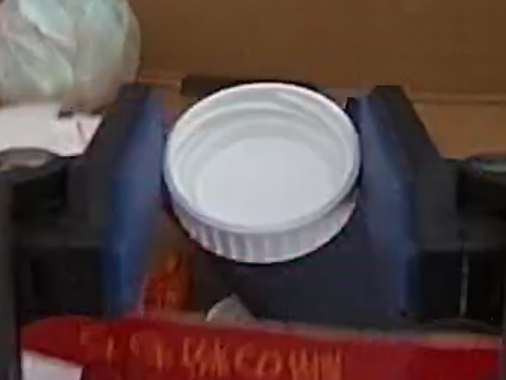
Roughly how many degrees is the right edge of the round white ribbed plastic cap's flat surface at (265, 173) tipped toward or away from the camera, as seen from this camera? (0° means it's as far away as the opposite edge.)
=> Toward by 1 deg.
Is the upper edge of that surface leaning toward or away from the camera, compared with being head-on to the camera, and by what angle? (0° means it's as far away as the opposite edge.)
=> Away by 30 deg.
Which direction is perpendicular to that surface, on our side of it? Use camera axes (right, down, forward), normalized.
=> [-0.02, -0.49, -0.87]
